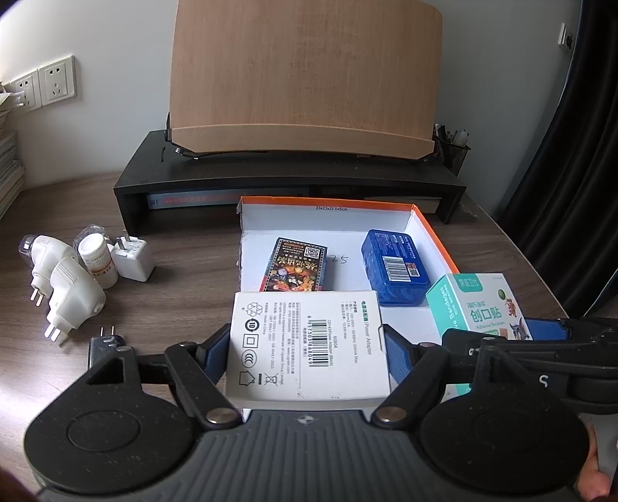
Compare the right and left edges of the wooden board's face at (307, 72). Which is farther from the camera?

The right edge.

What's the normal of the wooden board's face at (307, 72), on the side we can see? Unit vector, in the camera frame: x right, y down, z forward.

x=0.25, y=0.46, z=-0.85

